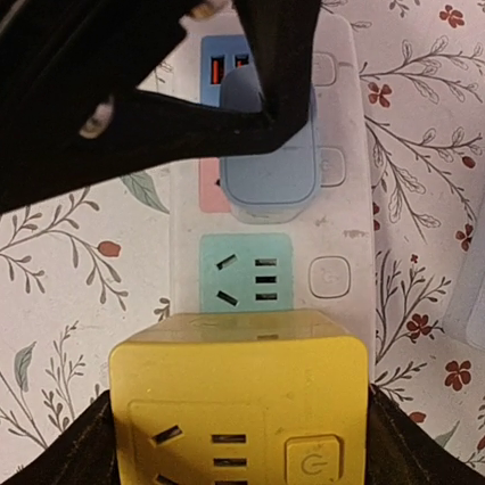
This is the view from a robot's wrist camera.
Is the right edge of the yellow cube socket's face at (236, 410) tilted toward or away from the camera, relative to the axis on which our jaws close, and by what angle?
toward the camera by 3 degrees
